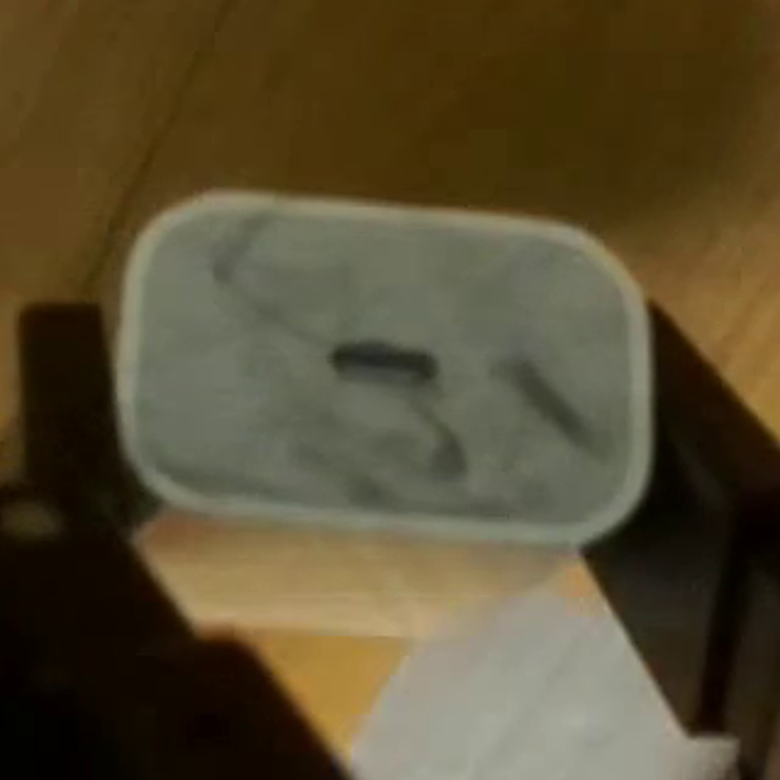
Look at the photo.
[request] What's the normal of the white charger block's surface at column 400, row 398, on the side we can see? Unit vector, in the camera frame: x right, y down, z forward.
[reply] [0.19, -0.43, -0.88]
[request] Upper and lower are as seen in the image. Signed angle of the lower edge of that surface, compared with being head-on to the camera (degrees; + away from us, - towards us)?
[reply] -26
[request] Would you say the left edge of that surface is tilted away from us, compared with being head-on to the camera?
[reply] no
